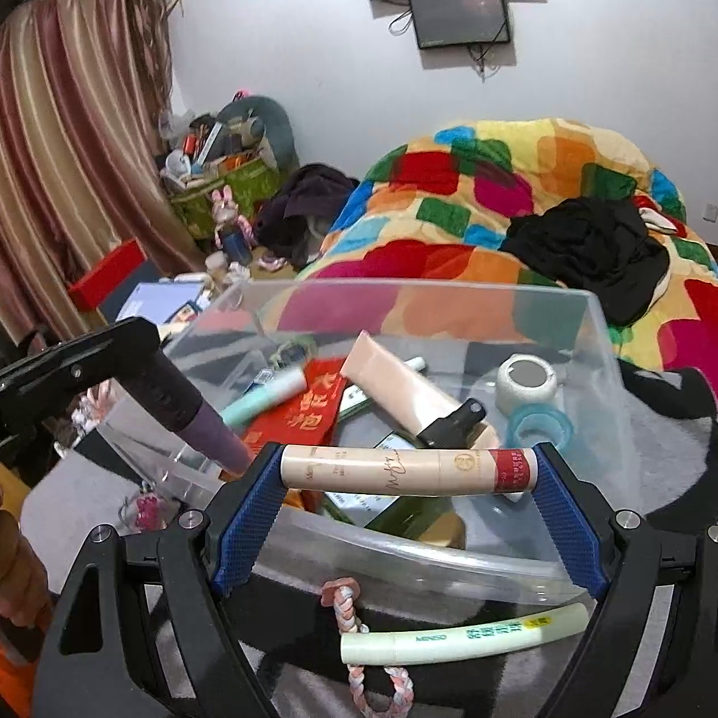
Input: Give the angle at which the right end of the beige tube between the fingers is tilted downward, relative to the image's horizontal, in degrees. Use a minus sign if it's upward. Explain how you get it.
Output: Ends: right column 537, row 468; left column 280, row 467
Result: 0
